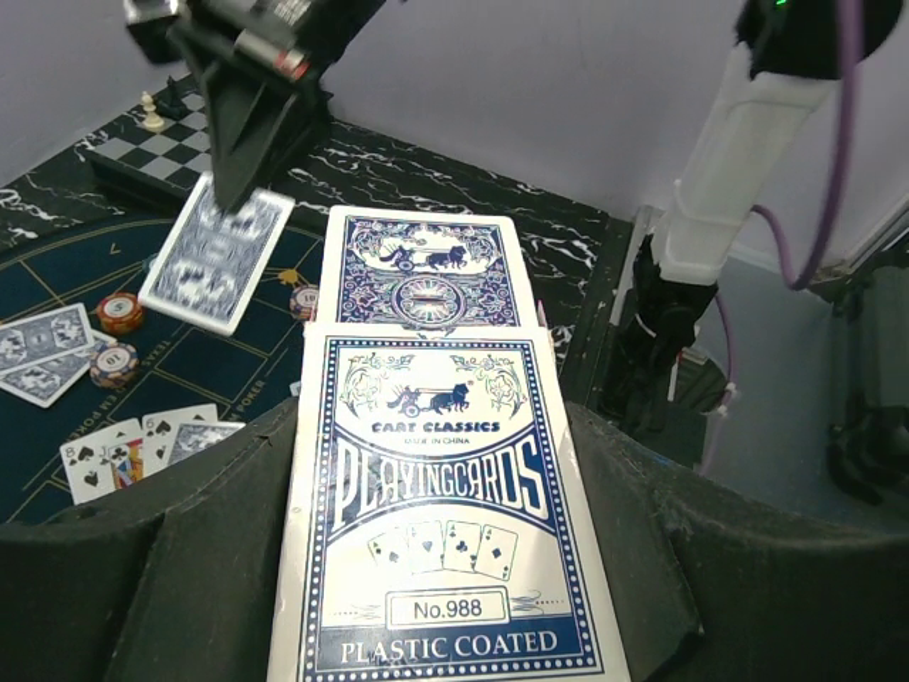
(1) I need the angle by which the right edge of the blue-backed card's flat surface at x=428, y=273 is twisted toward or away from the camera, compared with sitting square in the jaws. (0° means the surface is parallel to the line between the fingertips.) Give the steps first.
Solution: Normal (right, down, forward): [0.09, -0.68, -0.72]
Line between the fingertips: [1.00, 0.01, 0.02]
Result: 4 deg away
